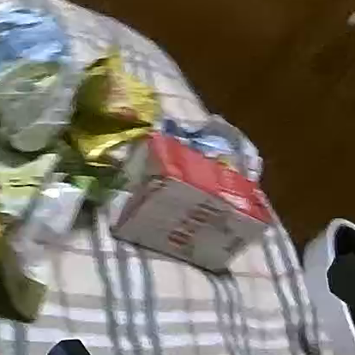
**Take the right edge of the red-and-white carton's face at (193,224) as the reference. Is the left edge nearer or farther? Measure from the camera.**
Nearer

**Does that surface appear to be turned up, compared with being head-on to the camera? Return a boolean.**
False

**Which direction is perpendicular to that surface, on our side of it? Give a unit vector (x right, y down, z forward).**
(0.31, 0.67, -0.68)

